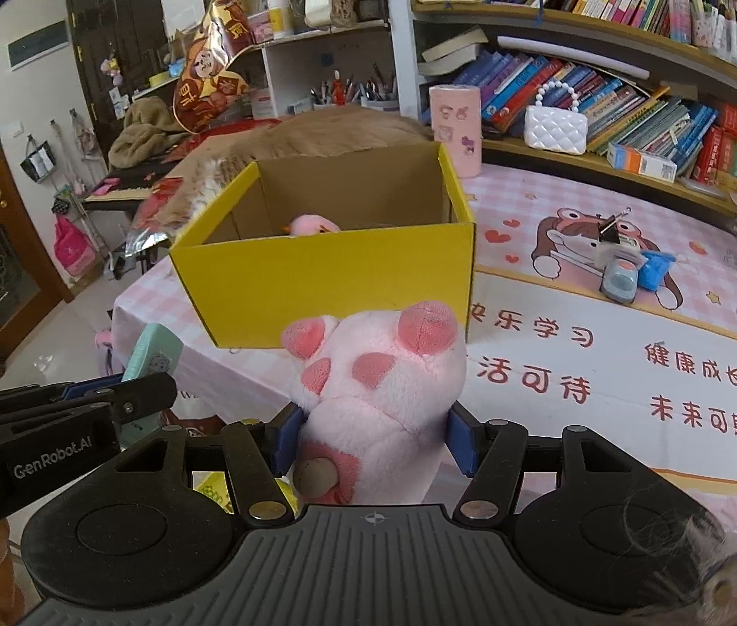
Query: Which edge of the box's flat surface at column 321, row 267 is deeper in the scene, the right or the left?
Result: left
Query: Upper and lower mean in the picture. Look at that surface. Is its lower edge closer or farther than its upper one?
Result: farther
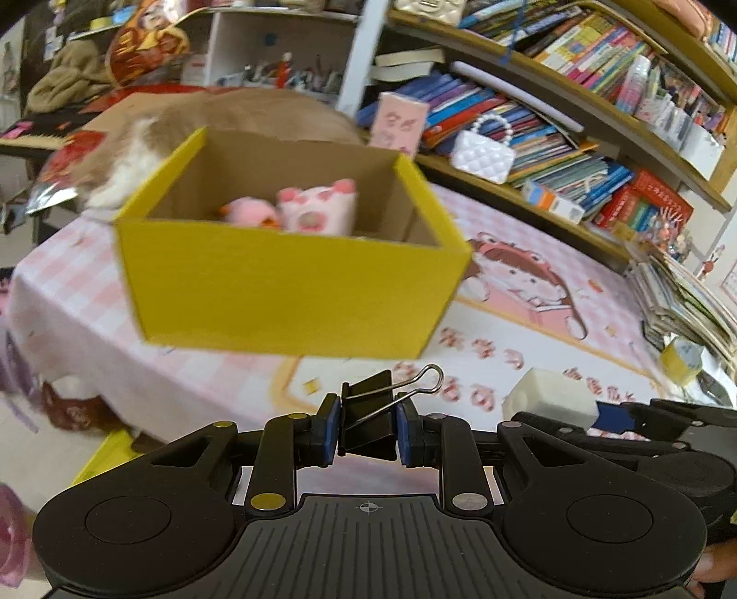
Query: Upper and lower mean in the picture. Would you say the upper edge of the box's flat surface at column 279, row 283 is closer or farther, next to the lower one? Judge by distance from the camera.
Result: closer
